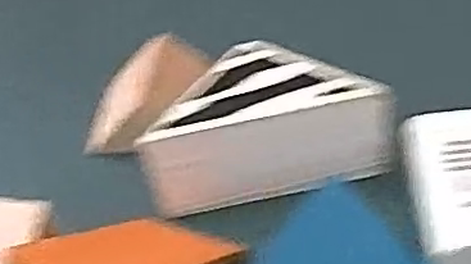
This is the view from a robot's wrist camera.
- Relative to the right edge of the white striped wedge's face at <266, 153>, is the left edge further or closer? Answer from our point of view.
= Closer.
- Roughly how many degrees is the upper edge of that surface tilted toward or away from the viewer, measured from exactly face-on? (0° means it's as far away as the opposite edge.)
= Toward the viewer by 43 deg.
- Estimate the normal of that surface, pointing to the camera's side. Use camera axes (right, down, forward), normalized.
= [0.16, 0.64, -0.75]
